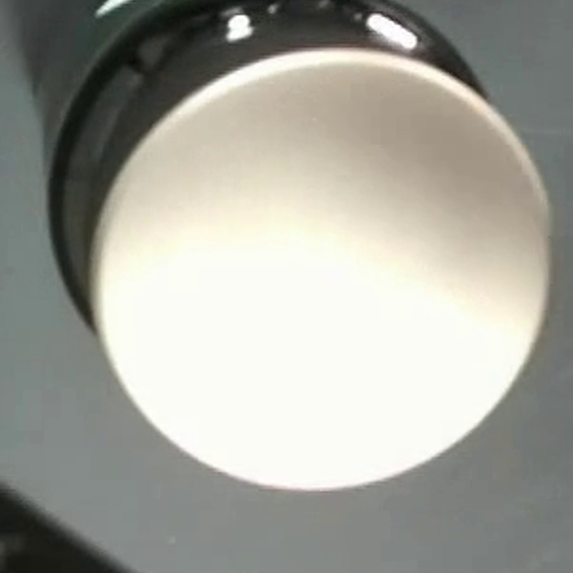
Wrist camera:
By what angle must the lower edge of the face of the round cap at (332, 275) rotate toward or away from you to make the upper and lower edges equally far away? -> Turn it toward me by 20°
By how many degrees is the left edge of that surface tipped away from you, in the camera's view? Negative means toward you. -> -12
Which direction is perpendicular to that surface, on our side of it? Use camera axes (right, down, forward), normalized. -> (0.17, 0.34, -0.92)
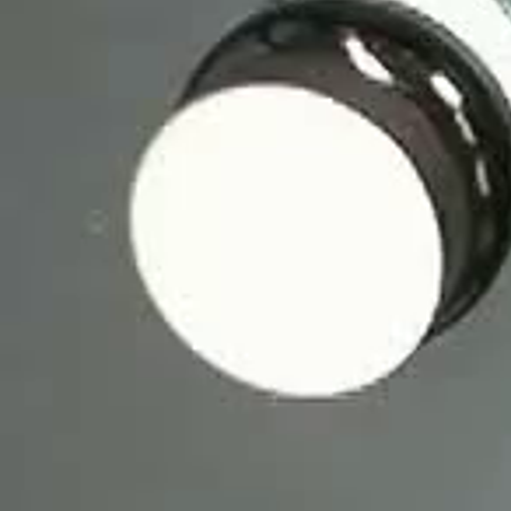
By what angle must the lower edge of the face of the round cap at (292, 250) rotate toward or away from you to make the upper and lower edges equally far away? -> Turn it toward me by 25°
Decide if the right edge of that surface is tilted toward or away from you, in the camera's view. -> Toward
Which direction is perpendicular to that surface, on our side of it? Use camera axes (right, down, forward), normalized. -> (-0.33, 0.40, -0.86)
